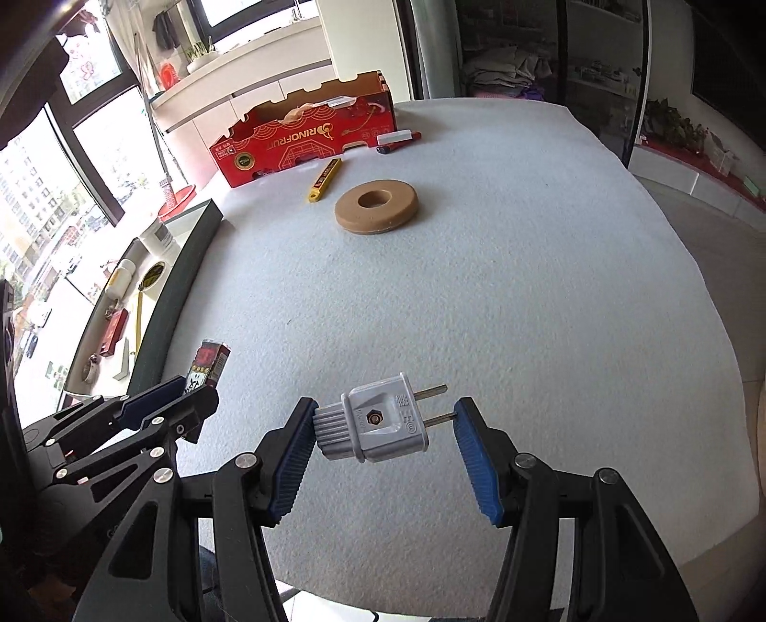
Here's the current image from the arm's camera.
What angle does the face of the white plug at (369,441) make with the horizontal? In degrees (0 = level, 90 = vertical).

4°

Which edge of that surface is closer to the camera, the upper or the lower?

Lower

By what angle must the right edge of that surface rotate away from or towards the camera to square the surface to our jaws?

Turn it 7° away from the camera

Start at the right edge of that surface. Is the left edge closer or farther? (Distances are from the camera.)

Farther

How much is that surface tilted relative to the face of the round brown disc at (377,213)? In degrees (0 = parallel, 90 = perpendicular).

4°

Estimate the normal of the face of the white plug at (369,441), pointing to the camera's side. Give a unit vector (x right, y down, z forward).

x=-0.13, y=-0.59, z=-0.80

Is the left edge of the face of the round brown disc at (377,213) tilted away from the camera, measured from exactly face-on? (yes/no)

Yes

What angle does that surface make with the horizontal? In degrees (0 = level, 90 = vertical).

0°

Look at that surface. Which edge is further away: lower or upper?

Upper

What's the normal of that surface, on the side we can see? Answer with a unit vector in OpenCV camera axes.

x=-0.18, y=-0.56, z=-0.81

